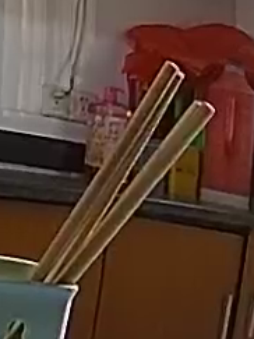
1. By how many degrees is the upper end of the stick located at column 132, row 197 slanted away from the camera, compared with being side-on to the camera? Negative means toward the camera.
-7
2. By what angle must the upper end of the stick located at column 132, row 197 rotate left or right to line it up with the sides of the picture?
turn it left by 39°
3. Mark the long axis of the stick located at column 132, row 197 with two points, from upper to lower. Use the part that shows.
column 206, row 102 and column 54, row 292
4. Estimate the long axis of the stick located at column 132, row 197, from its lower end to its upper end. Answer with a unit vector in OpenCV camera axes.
x=0.64, y=-0.77, z=-0.10
